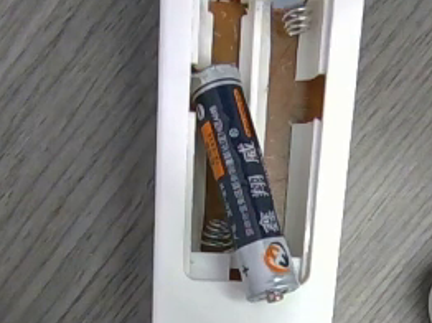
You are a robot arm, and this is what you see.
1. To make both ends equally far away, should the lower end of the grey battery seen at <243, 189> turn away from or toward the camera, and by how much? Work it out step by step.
Ends: lower <274, 301>; upper <210, 66>
Axis, upper to lower (right, down, forward): [0.26, 0.94, -0.23]
Result: Turn it 11° away from the camera.
